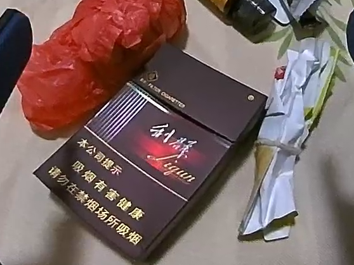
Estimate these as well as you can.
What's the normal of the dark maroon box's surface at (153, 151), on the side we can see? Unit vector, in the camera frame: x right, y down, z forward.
(-0.07, -0.34, -0.94)
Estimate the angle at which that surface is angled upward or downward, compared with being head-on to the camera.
Upward by 17 deg
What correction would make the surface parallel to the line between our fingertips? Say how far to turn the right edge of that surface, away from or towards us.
Turn it away from us by 3 deg
